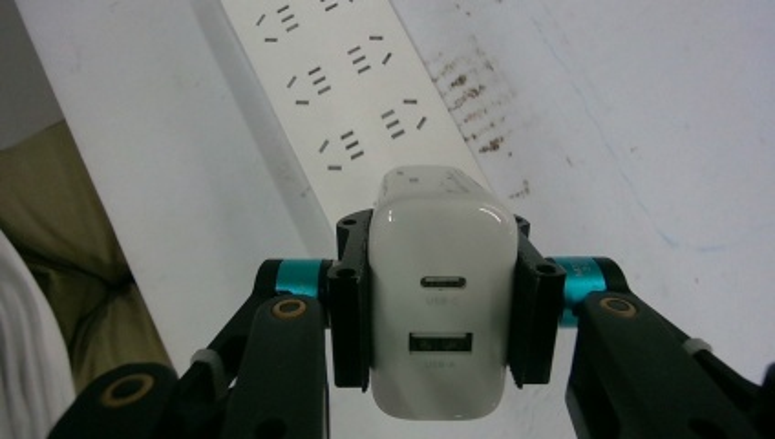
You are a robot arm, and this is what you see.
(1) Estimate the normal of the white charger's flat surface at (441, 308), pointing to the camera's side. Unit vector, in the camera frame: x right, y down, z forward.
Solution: x=-0.01, y=0.23, z=-0.97
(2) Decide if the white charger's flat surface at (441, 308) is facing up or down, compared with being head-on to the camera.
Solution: down
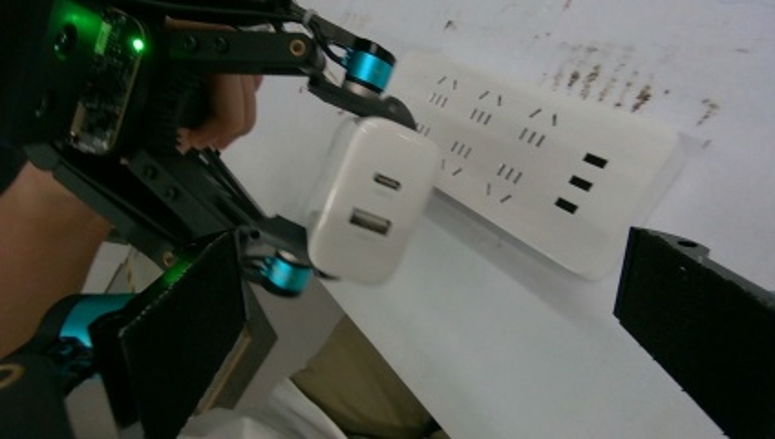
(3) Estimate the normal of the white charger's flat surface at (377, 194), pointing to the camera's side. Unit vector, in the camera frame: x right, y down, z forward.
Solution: x=0.13, y=0.24, z=-0.96
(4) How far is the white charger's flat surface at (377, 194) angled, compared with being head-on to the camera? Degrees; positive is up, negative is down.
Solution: -11
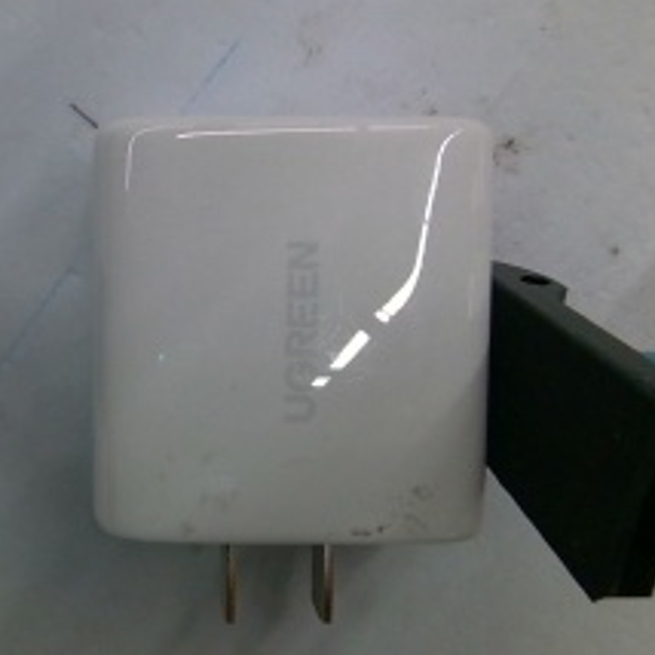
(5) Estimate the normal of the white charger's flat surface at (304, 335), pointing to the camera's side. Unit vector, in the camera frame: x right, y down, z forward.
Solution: x=0.24, y=0.09, z=-0.97
